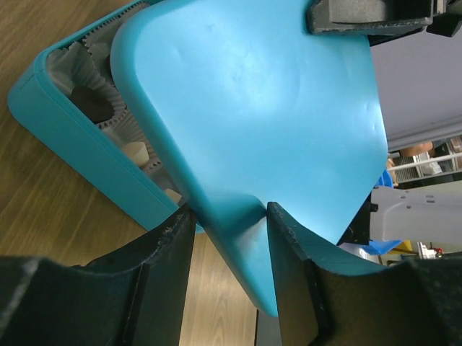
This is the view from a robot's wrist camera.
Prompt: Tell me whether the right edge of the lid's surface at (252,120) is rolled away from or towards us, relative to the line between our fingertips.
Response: away

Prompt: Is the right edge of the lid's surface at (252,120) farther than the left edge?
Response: yes

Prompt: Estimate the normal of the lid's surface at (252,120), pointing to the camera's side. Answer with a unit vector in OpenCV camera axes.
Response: [0.61, 0.03, -0.79]

